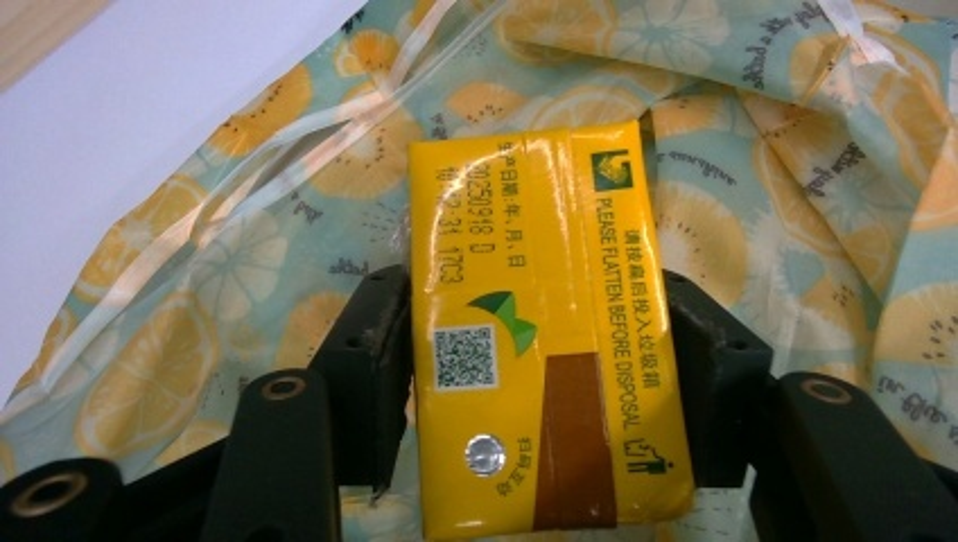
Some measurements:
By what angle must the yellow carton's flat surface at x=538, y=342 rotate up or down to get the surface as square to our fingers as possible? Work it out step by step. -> Normal (right, down, forward): [-0.03, -0.24, -0.97]
Fingers: [0.00, -0.32, 0.95]
Result: turn it down by 32°
